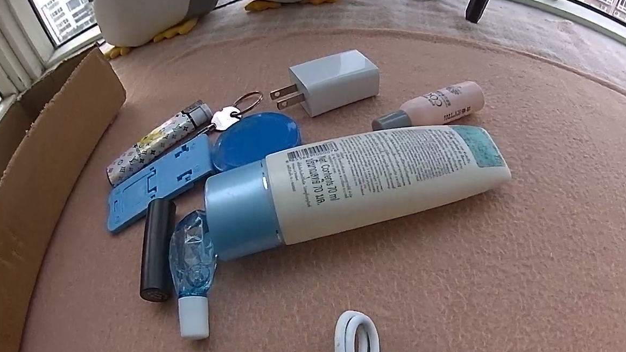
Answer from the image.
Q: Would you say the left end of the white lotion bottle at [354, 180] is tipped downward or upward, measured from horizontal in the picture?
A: down
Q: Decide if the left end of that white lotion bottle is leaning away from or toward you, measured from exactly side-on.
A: toward
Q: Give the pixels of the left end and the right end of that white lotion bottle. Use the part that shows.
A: [206, 225] and [506, 151]
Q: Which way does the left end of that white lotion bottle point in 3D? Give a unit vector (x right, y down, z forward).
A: (-0.96, 0.25, -0.10)
